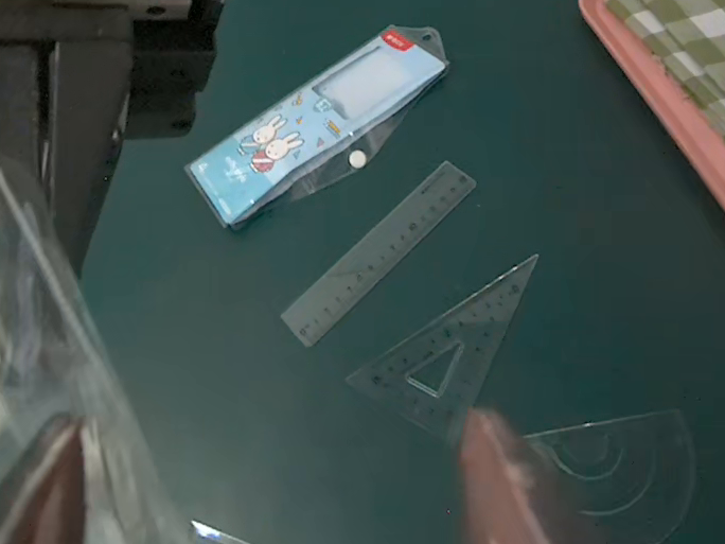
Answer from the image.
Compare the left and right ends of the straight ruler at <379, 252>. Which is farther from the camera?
The right end.

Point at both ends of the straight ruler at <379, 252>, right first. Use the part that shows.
<464, 169> and <293, 335>

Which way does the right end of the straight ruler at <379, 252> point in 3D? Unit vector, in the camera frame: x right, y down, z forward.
(0.72, -0.64, 0.28)

